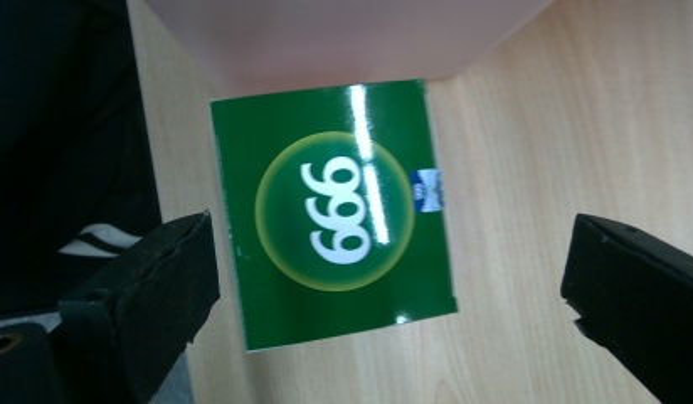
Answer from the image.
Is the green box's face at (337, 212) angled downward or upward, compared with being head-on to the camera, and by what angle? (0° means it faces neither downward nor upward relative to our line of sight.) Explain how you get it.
Normal (right, down, forward): (0.10, -0.04, -0.99)
Result: 0 degrees
